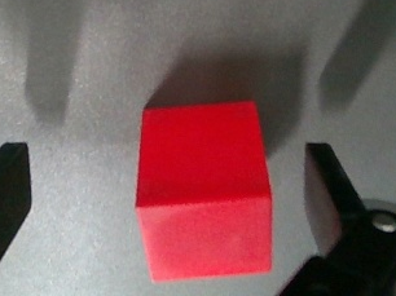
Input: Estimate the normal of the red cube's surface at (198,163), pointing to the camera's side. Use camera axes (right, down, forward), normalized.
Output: (-0.09, -0.66, -0.74)
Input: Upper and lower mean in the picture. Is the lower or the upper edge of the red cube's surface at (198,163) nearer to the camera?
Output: lower
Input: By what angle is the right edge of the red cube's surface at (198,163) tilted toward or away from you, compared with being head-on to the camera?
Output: 7 degrees toward
